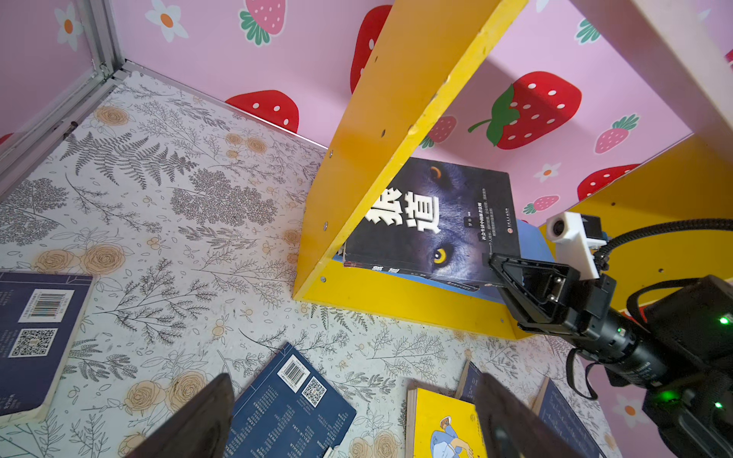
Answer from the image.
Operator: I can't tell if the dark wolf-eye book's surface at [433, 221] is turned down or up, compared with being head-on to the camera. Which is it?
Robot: Up
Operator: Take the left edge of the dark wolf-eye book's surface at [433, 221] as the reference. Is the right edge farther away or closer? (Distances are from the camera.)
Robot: Farther away
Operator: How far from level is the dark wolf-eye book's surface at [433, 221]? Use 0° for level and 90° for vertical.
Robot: 23 degrees
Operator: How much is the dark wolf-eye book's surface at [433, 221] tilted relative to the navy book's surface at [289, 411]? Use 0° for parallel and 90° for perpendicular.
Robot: 23 degrees
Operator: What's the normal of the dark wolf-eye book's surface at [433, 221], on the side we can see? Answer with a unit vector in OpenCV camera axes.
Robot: x=0.16, y=-0.39, z=-0.91
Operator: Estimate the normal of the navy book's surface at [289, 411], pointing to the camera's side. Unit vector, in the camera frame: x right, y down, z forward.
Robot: x=0.45, y=-0.56, z=-0.69
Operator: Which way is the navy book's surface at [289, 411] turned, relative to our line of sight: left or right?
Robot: Right
